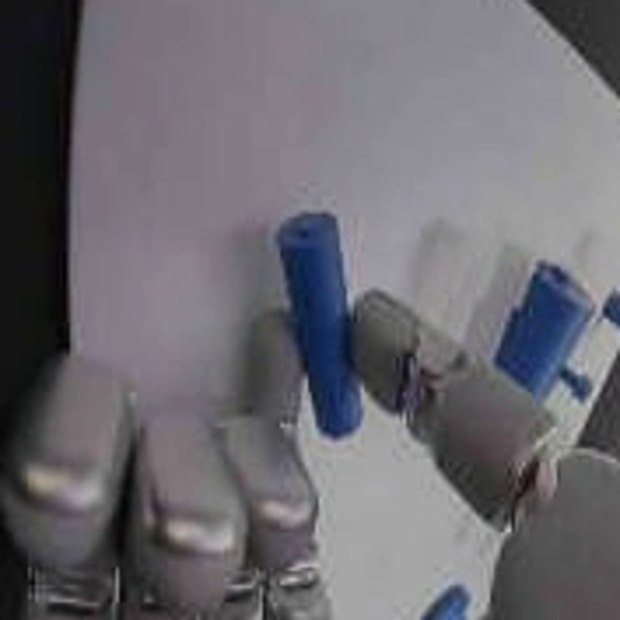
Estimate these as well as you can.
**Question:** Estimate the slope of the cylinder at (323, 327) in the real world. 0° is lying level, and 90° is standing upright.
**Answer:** 0°

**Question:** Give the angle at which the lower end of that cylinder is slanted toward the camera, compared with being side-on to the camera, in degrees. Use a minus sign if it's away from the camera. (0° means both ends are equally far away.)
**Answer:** -41

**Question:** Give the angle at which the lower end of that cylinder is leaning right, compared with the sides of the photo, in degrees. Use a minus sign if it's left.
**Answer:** 10

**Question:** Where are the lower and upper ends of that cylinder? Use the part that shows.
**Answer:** (343, 439) and (302, 213)

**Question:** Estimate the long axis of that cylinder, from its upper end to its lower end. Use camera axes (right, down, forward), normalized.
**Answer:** x=0.19, y=0.78, z=0.60

